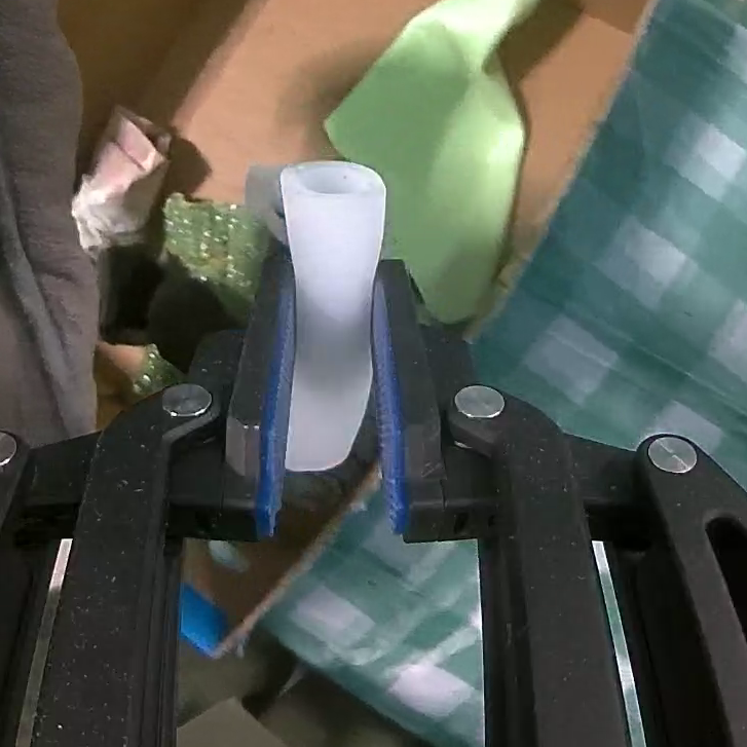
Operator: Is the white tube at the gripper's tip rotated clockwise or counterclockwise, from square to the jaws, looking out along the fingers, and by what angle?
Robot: Clockwise by 1 deg.
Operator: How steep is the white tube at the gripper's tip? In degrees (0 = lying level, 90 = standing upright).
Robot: 28 deg.
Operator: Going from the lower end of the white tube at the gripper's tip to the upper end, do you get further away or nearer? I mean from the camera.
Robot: Nearer.
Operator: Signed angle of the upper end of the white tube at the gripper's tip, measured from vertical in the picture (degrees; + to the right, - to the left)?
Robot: 1
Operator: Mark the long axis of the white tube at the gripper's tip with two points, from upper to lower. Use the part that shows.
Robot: [334, 162] and [328, 472]
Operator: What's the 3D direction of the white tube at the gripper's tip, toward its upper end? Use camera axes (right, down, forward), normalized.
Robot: (0.05, -0.80, -0.60)
